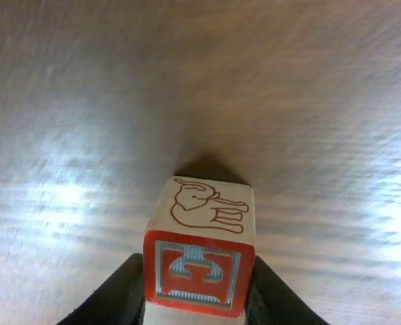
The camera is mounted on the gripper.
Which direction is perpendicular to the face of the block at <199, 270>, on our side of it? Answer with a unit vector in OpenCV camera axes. [-0.14, 0.33, -0.93]
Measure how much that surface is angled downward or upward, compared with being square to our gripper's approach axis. Up by 5 degrees
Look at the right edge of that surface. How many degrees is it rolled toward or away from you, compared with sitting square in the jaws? Toward by 9 degrees
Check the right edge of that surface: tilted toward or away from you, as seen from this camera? Toward
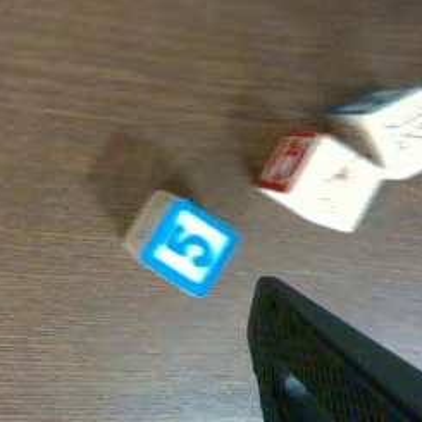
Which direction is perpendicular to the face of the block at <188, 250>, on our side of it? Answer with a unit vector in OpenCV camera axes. [0.34, 0.15, -0.93]
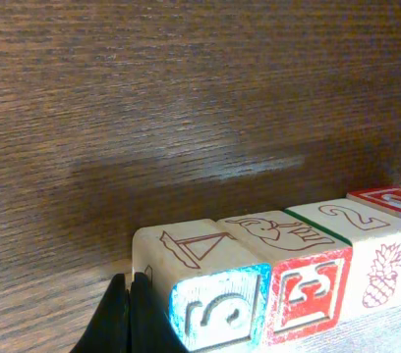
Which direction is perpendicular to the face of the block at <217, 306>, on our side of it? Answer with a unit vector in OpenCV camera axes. [0.46, 0.23, -0.86]
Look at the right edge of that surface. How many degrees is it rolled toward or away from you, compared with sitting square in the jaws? Away by 16 degrees
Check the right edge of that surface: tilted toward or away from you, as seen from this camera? Away
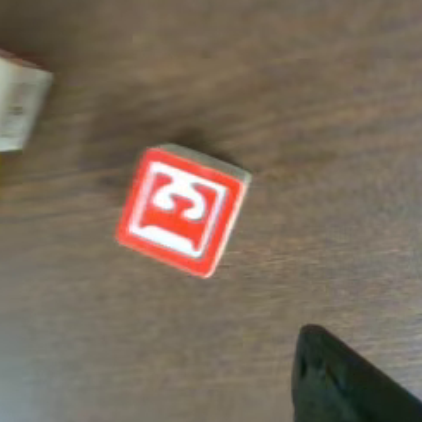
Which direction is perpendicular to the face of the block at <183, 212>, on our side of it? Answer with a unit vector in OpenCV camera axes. [-0.13, 0.16, -0.98]
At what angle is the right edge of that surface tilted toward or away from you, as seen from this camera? Toward by 10 degrees
